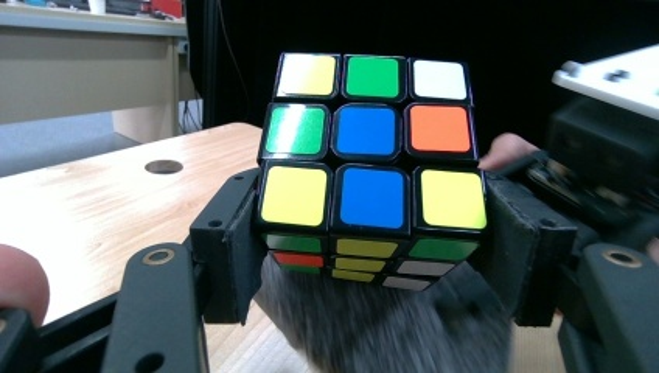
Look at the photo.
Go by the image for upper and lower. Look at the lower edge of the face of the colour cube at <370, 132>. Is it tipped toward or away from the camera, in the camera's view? toward
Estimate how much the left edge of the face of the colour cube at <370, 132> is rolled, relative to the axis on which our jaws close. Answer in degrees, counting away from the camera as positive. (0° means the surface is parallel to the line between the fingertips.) 4
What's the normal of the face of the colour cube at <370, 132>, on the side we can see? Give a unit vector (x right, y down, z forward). [-0.07, -0.42, -0.90]
